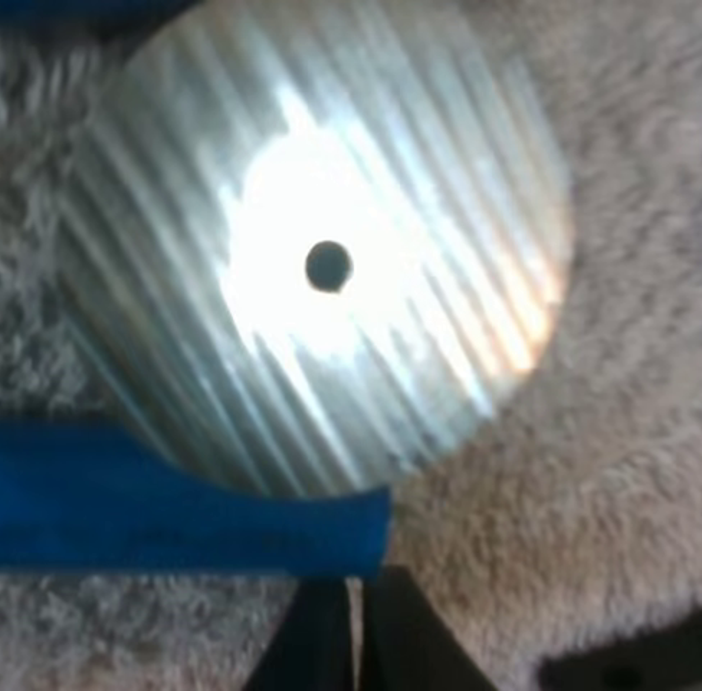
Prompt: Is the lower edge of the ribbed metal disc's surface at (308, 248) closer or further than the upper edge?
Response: further

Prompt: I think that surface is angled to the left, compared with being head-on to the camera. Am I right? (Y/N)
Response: N

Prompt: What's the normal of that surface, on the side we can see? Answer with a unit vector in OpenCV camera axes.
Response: x=0.22, y=0.31, z=-0.93

